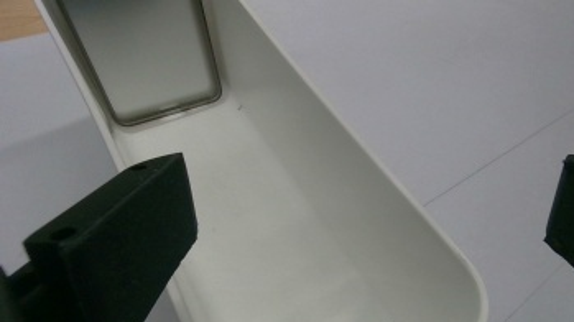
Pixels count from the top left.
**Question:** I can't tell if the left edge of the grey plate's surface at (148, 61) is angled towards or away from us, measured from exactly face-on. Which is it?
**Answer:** towards

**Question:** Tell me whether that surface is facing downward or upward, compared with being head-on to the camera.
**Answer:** down

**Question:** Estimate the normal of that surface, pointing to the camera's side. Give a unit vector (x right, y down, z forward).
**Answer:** x=0.52, y=0.45, z=-0.73

